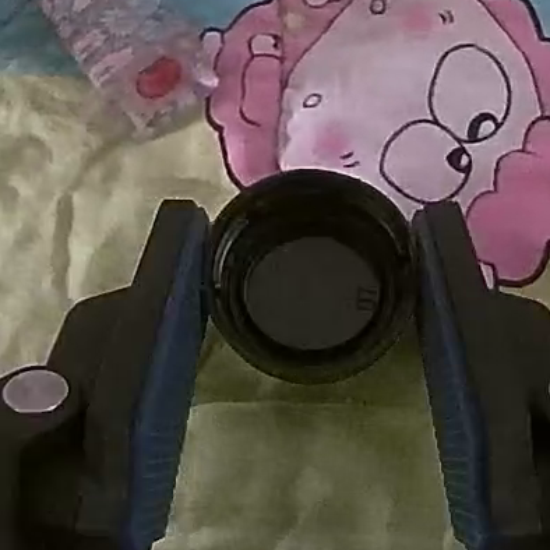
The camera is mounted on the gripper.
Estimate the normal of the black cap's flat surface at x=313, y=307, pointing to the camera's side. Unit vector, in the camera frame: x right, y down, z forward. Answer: x=-0.18, y=0.03, z=-0.98
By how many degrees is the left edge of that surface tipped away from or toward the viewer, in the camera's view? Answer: 8° away from the viewer
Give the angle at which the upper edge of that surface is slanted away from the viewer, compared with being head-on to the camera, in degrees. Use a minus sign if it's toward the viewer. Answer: -4
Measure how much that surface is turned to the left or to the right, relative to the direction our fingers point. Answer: 9° to the left
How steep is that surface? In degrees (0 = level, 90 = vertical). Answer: 24°
